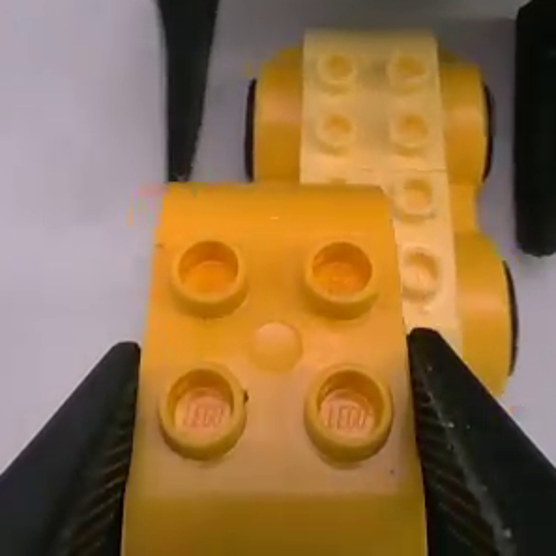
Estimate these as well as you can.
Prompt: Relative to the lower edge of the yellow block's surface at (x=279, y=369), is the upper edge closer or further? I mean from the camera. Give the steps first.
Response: Normal (right, down, forward): (0.02, -0.38, -0.92)
Result: further

